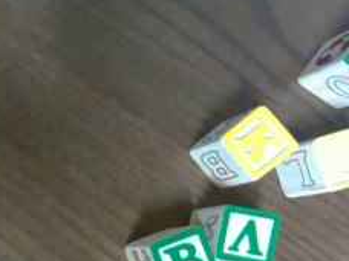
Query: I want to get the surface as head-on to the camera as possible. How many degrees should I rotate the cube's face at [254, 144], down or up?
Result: turn it down by 12 degrees
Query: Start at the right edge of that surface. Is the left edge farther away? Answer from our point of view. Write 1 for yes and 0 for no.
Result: 0
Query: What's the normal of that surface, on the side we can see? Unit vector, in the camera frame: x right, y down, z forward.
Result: x=0.45, y=-0.21, z=-0.87
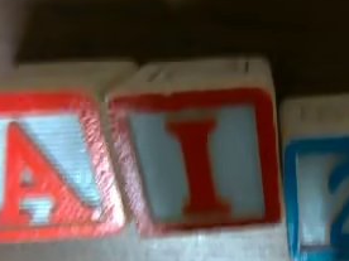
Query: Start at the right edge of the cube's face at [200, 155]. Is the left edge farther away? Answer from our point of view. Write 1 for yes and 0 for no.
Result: 1
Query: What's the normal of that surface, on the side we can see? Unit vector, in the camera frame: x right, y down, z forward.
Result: x=-0.19, y=0.30, z=-0.93
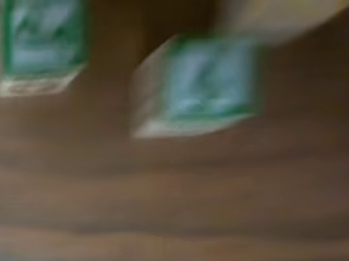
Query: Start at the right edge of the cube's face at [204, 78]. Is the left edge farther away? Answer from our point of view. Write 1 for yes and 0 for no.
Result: 0
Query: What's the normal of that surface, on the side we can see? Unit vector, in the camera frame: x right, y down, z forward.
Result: x=0.33, y=-0.11, z=-0.94
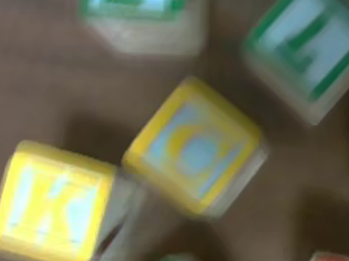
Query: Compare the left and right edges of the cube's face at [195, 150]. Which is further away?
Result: left
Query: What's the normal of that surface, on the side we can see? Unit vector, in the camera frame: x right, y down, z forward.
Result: x=-0.24, y=-0.20, z=-0.95
